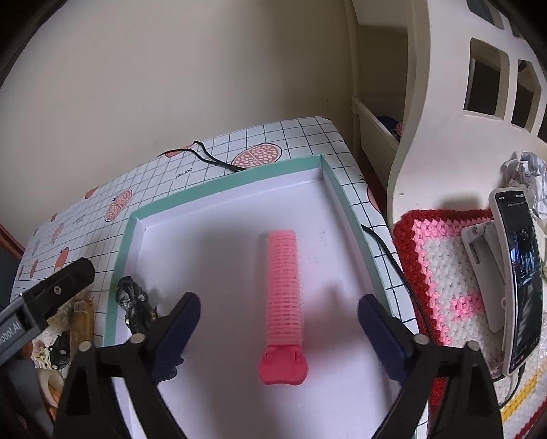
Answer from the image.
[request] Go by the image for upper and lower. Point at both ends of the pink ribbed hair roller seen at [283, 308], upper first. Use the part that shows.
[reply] [282, 230] and [284, 385]
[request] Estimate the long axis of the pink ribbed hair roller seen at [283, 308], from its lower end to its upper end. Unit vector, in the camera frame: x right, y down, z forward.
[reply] (0.01, -0.75, 0.66)
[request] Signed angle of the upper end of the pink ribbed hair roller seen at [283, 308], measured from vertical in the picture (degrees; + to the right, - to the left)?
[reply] -1
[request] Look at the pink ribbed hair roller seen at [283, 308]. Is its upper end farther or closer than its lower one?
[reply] Farther.
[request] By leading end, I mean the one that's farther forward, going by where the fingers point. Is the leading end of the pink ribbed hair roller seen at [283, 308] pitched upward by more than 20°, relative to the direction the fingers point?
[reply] Yes.
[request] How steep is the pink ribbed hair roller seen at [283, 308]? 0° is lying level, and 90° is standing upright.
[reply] 2°.
